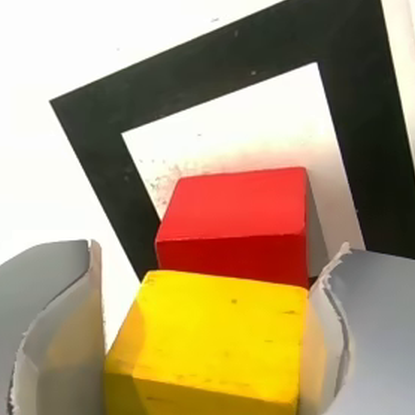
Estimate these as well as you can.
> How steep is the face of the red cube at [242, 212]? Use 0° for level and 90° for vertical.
88°
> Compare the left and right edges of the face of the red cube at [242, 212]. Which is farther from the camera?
the left edge
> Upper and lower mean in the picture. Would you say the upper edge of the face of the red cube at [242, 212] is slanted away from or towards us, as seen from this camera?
away
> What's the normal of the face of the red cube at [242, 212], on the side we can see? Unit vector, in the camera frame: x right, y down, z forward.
(-0.15, -0.86, -0.48)
